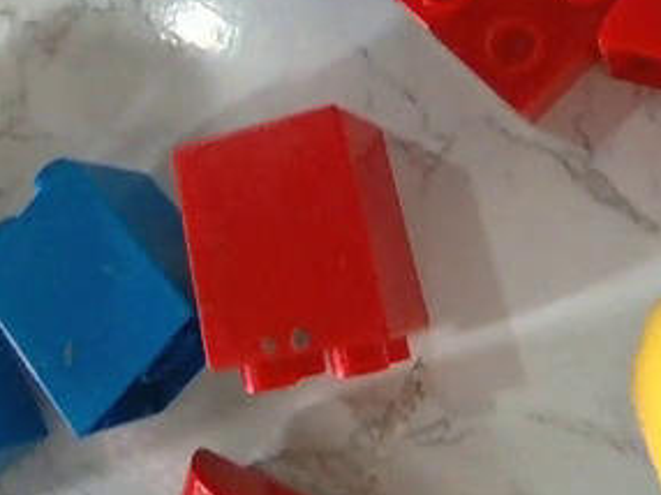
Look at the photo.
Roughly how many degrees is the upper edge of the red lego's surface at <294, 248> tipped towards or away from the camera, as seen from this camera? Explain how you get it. Normal (right, down, forward): (-0.29, -0.01, -0.96)
Result: 0°
